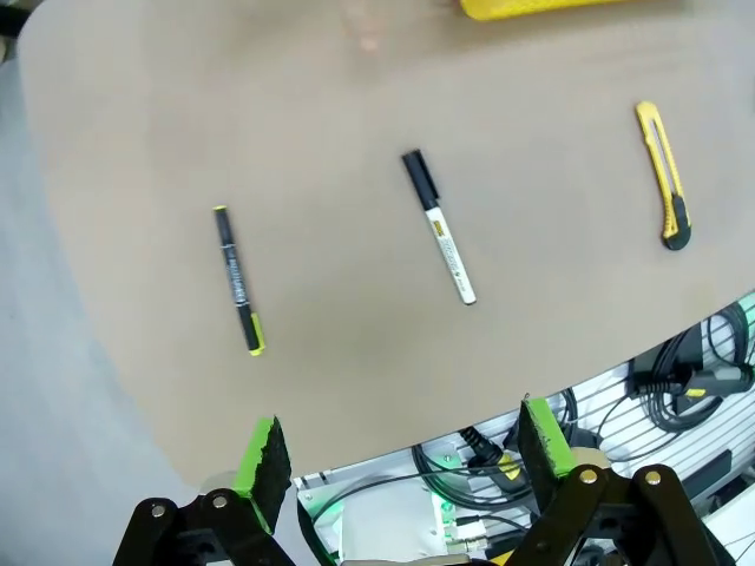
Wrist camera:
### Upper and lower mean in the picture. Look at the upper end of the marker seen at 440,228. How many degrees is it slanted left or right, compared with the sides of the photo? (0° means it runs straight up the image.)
22 degrees left

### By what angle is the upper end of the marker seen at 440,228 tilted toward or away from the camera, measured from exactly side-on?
12 degrees toward the camera

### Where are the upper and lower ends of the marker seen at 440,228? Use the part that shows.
409,152 and 470,304

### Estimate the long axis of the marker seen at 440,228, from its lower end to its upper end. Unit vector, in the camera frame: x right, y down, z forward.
(-0.40, -0.88, -0.26)

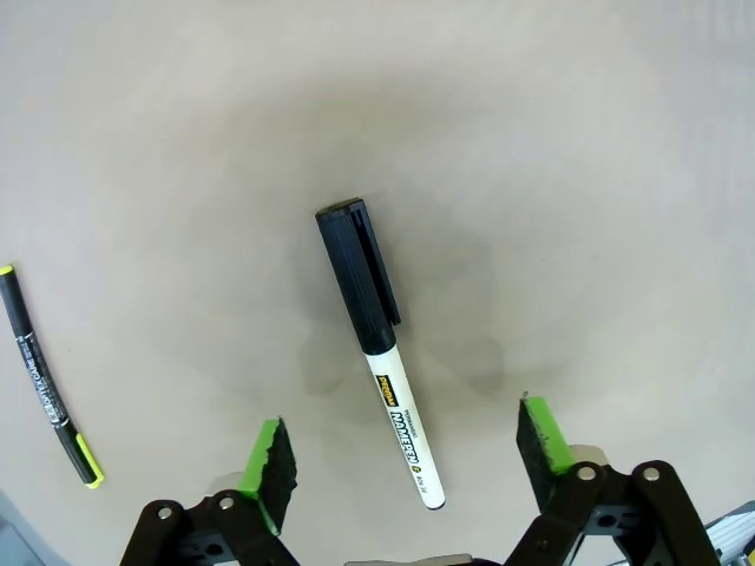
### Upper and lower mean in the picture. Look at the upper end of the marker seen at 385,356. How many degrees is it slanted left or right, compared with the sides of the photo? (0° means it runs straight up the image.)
17 degrees left

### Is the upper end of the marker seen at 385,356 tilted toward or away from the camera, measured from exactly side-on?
toward the camera

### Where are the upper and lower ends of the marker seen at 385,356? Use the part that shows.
338,203 and 433,510

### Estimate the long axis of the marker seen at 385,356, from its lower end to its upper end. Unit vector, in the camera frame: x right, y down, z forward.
(-0.26, -0.89, -0.36)

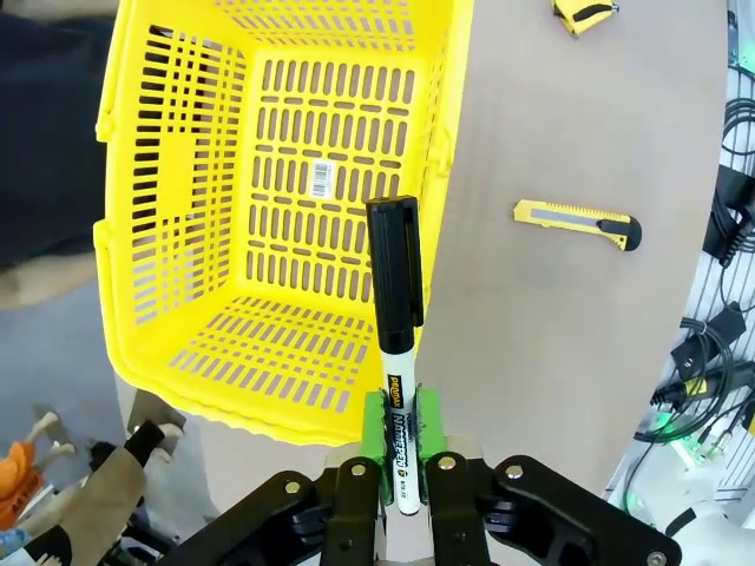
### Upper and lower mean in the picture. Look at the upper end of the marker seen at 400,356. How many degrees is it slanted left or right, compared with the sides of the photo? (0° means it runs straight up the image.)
3 degrees left

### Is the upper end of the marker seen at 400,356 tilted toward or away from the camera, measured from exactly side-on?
toward the camera

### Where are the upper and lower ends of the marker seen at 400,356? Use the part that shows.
392,197 and 407,514

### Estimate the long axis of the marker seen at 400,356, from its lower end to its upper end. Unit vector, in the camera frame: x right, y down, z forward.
(-0.06, -0.96, -0.28)

